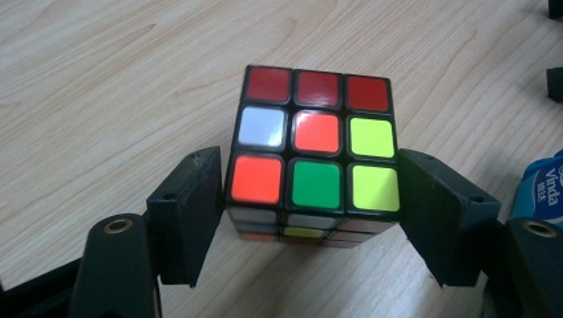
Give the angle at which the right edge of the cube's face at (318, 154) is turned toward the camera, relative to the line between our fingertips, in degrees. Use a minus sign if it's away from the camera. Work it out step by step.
Normal (right, down, forward): [0.08, -0.37, -0.93]
Line between the fingertips: [1.00, 0.00, 0.00]
Result: -4
